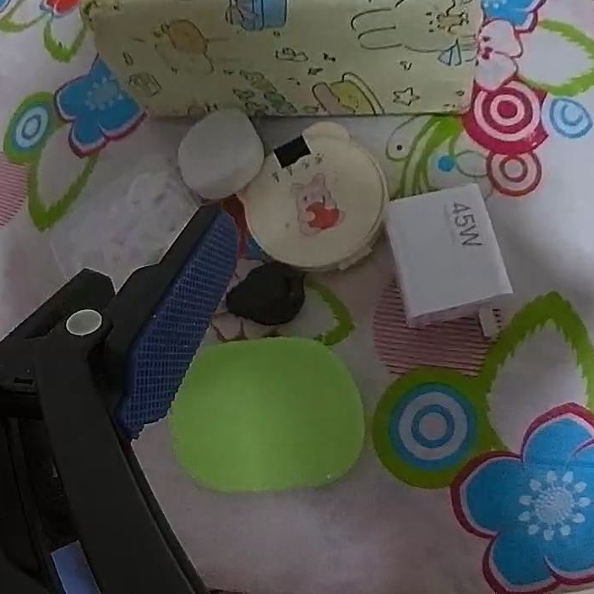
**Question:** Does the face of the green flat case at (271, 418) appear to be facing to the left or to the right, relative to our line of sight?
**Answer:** To the left

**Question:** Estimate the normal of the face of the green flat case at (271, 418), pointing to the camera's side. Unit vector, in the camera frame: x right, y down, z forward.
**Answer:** [-0.22, -0.26, -0.94]

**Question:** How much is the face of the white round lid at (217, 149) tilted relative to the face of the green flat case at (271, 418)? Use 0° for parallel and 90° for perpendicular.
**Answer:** 7 deg

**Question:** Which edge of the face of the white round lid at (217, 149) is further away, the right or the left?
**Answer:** The left edge

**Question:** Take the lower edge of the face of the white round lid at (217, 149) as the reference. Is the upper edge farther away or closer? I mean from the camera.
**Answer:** Farther away

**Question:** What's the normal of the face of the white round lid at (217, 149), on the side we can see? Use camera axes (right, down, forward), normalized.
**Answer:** [-0.34, -0.25, -0.91]

